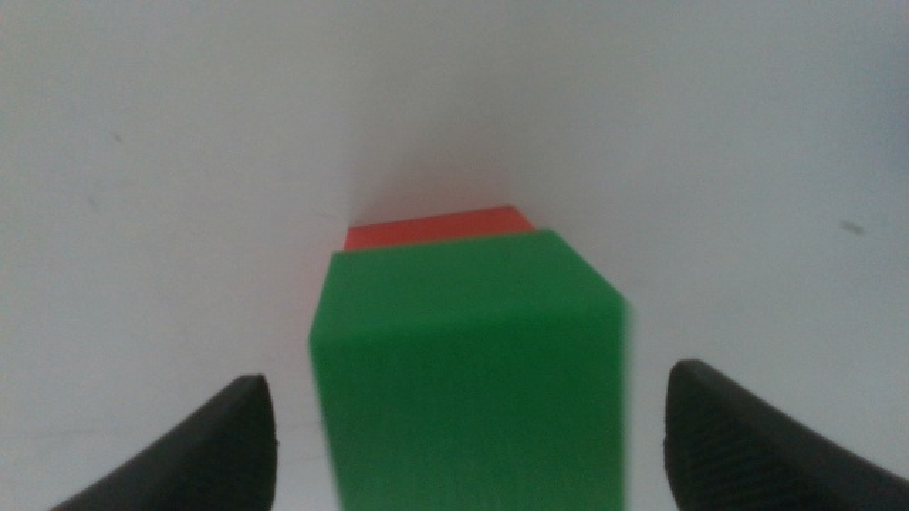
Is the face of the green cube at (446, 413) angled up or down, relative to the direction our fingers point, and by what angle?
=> 11 degrees up
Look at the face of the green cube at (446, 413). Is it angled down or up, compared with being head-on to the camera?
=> down
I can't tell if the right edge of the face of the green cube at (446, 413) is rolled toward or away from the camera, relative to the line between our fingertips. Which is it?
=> away
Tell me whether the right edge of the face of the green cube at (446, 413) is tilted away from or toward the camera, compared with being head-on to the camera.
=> away
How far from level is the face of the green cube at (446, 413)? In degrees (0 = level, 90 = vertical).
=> 5 degrees
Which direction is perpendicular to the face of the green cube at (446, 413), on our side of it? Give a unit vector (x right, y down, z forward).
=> (0.16, 0.17, -0.97)
